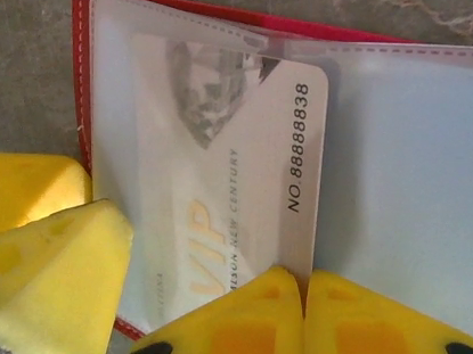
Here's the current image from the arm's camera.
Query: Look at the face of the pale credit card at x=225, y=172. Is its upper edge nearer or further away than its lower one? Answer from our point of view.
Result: nearer
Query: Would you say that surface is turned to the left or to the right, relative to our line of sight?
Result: left
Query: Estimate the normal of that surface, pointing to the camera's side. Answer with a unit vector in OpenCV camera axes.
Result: [-0.66, 0.26, -0.71]
